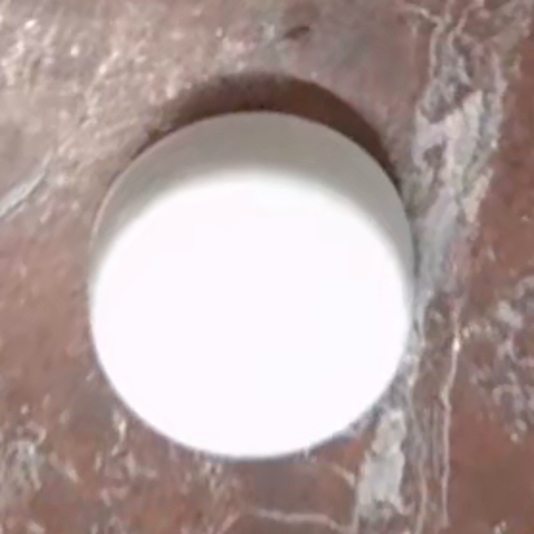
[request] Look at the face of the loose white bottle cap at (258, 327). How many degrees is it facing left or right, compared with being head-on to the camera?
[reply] 0 deg
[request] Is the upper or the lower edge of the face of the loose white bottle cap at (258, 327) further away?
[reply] the lower edge
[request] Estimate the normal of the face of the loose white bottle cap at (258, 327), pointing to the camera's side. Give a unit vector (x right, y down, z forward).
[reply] (0.00, 0.51, -0.86)
